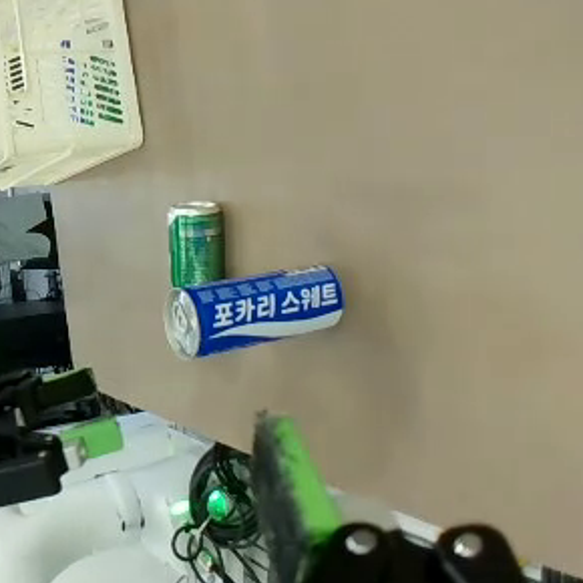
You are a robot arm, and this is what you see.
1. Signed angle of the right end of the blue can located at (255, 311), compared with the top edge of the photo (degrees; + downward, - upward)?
-11
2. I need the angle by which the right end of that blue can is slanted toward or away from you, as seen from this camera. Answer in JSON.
{"direction": "away", "degrees": 27}
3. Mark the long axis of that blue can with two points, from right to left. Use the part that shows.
(344, 293) and (165, 328)
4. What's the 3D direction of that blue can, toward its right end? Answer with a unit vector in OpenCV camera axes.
x=0.86, y=-0.16, z=0.49
